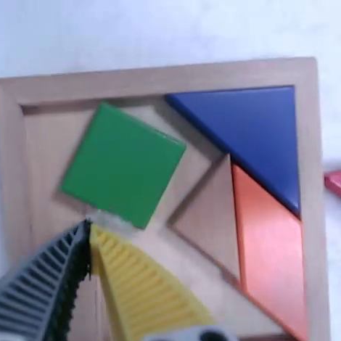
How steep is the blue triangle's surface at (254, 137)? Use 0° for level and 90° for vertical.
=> 3°
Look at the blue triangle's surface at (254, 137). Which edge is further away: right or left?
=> right
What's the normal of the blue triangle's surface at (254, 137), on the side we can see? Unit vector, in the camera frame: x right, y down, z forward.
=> [0.18, 0.06, -0.98]
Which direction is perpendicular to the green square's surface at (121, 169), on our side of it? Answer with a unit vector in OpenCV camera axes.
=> [0.18, 0.06, -0.98]
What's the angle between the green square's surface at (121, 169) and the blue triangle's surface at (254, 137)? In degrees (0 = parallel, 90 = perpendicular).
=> 0°
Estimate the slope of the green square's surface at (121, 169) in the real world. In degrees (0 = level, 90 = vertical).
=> 3°
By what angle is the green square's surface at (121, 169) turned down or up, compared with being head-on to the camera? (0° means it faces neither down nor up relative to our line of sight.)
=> 3° down
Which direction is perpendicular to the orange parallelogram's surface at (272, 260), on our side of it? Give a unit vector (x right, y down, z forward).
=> [0.24, 0.09, -0.97]
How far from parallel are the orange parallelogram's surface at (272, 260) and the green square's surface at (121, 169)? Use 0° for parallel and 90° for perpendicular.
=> 4°
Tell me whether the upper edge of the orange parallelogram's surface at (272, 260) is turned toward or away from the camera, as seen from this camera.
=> toward
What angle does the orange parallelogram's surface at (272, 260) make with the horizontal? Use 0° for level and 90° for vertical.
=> 4°
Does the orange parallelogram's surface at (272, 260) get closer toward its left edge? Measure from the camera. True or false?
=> true
